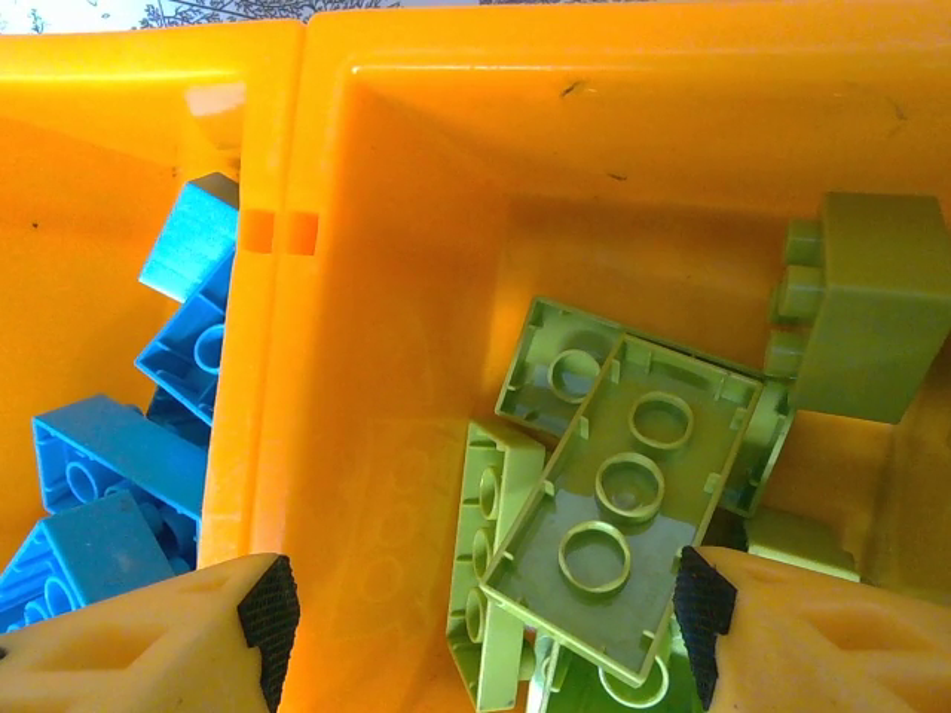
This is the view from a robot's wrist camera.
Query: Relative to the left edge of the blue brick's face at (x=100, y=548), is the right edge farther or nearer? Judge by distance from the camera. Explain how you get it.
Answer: Normal (right, down, forward): (0.53, -0.67, -0.52)
Result: Farther.
